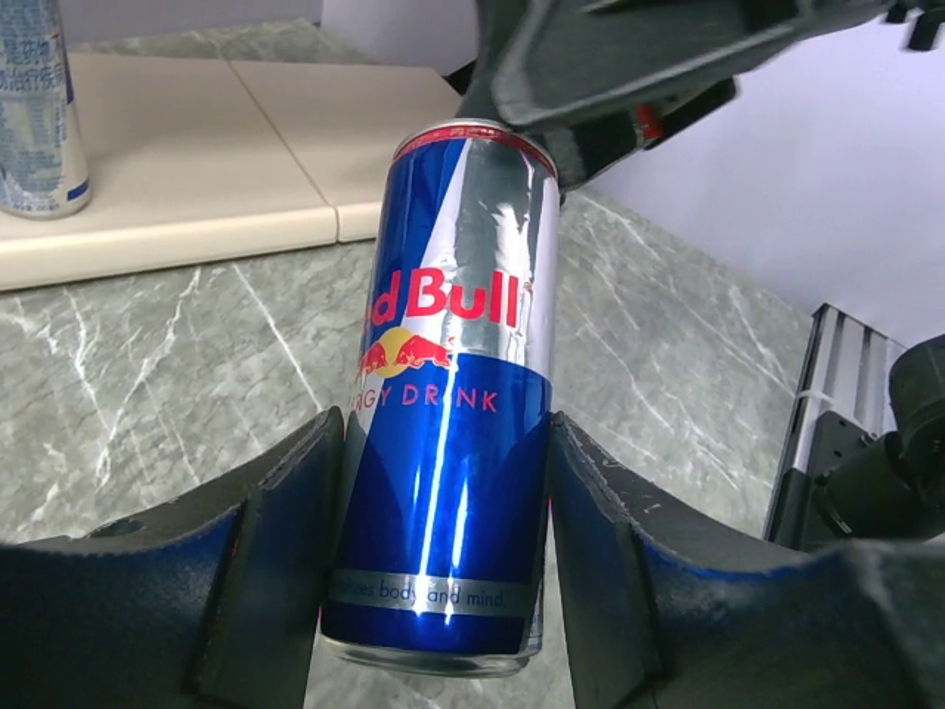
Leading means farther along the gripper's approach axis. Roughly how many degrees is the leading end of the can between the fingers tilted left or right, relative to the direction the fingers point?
right by 2 deg
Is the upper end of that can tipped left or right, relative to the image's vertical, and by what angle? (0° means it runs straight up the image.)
right by 3 deg
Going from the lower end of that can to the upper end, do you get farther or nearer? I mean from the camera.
farther
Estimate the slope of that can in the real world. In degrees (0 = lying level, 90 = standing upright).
24 deg
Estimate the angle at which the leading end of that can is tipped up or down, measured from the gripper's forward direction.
up by 20 deg
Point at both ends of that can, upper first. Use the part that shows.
(465, 120) and (435, 674)
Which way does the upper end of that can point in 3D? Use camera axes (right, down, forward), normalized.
(0.04, -0.94, 0.33)
